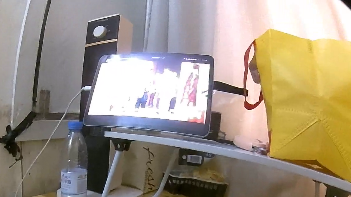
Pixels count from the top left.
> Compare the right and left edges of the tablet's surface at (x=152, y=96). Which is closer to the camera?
The right edge.
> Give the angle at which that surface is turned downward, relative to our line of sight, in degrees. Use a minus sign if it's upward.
-29
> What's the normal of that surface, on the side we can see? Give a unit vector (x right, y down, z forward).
(-0.14, -0.46, -0.88)
